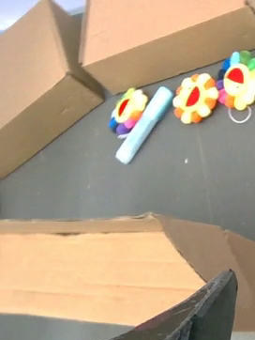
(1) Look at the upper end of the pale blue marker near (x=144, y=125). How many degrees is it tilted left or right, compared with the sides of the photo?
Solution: 34 degrees right
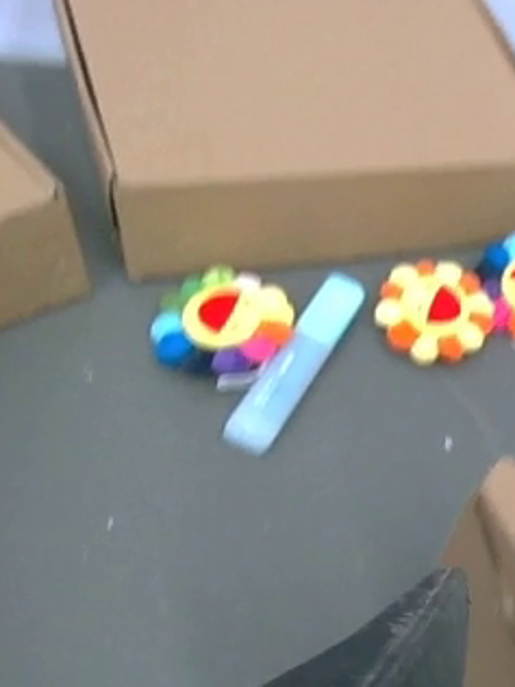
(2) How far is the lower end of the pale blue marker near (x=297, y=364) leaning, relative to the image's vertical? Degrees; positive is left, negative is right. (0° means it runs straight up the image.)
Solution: 34
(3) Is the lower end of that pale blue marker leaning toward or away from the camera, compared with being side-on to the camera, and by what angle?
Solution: 32 degrees toward the camera
